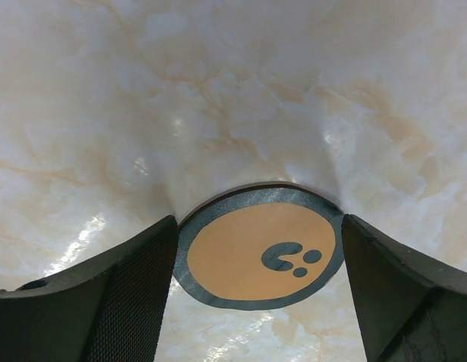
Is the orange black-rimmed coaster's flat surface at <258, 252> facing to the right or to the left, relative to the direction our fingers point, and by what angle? Right by 6°.
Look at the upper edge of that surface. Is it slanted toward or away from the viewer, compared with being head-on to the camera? Toward.
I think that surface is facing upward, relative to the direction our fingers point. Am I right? Yes.
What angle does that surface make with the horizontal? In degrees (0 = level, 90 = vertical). 0°.
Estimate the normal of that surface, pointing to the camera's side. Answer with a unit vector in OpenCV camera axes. [0.03, 0.51, -0.86]
